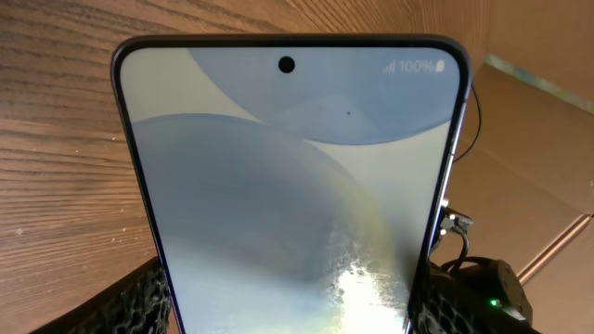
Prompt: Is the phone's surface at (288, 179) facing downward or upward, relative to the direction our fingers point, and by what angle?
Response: 0°.

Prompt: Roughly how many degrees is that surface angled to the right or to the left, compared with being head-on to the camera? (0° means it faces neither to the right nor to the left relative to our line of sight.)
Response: Left by 5°.

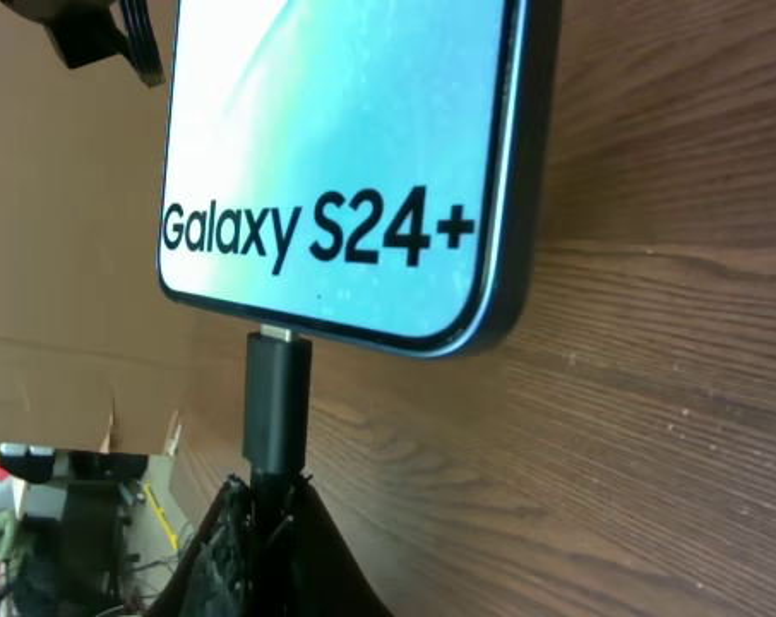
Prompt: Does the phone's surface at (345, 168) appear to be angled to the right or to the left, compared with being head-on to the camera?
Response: Left.

